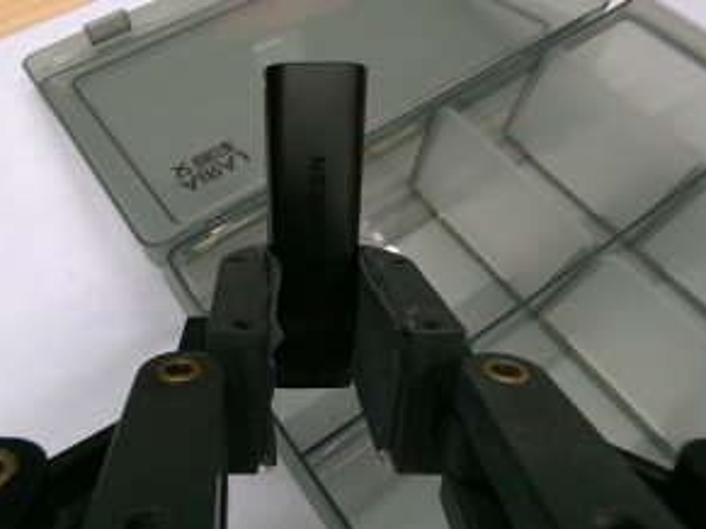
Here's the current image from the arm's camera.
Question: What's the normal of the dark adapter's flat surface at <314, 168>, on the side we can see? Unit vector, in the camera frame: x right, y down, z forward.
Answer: [0.13, 0.31, -0.94]

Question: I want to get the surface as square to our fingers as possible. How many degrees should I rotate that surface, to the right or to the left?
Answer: 0°.

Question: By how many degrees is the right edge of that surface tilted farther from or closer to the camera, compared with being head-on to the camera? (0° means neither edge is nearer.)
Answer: 3° farther.

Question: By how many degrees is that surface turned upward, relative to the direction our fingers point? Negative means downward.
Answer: -2

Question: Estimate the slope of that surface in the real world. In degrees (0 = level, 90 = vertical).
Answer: 48°.

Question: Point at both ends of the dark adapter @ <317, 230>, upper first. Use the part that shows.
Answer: <315, 63> and <318, 387>

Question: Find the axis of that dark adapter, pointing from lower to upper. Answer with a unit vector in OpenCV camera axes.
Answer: [0.01, -0.96, -0.28]

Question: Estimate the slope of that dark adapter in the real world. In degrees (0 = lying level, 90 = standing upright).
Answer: 46°.

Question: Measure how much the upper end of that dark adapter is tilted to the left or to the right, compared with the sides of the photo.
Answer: 0°.

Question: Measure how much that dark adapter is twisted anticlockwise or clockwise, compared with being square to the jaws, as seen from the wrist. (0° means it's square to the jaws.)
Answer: 2° anticlockwise.

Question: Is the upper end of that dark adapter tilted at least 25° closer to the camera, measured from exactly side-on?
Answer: No.

